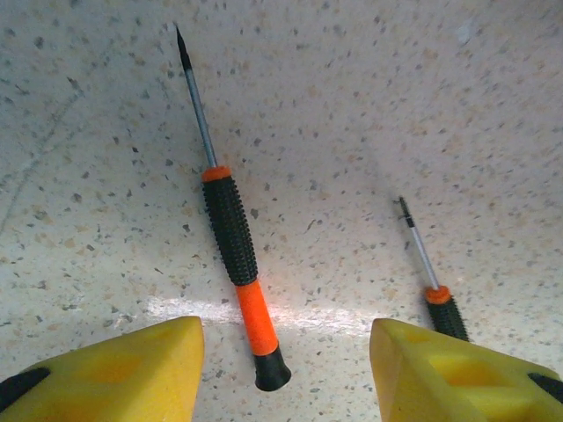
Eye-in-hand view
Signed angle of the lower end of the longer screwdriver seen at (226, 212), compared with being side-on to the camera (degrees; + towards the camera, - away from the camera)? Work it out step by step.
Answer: Ends: lower (276, 389); upper (176, 27)
Axis, upper to lower (right, down, forward): [0.24, 0.96, 0.14]
Result: -8
